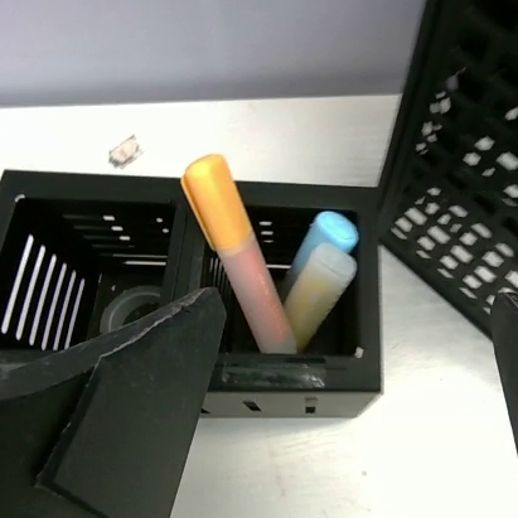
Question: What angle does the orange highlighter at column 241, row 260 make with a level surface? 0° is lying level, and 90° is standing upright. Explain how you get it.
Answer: Ends: upper column 198, row 158; lower column 283, row 358
Axis, lower to upper (right, down, forward): x=-0.33, y=-0.84, z=-0.43
Up: x=-0.09, y=-0.39, z=-0.92
Result: 48 degrees

